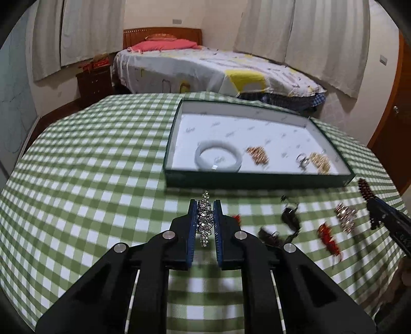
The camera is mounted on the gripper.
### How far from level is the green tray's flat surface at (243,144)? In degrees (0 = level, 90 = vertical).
0°.

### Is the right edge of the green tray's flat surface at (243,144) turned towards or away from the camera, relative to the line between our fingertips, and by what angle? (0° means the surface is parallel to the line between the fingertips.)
4° away.

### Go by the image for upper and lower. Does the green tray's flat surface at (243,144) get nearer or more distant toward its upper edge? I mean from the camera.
More distant.

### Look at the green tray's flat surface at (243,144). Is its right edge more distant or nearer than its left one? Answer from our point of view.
More distant.

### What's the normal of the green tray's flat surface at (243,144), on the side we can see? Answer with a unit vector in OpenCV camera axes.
x=0.09, y=-0.70, z=-0.71

